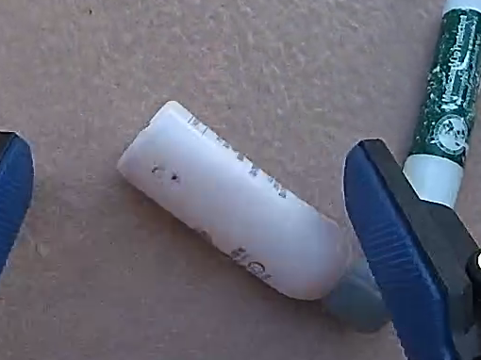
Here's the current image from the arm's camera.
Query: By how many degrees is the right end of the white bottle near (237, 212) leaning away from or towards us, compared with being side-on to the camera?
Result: Away from us by 10 degrees.
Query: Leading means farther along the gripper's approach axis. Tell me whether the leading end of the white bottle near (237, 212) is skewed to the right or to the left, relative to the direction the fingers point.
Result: To the left.
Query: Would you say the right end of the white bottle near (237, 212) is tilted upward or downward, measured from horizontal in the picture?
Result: Downward.
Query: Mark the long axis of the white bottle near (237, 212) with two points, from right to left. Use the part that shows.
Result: (337, 286) and (139, 133)
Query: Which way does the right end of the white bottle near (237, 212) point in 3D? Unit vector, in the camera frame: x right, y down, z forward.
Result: [0.77, 0.62, 0.14]
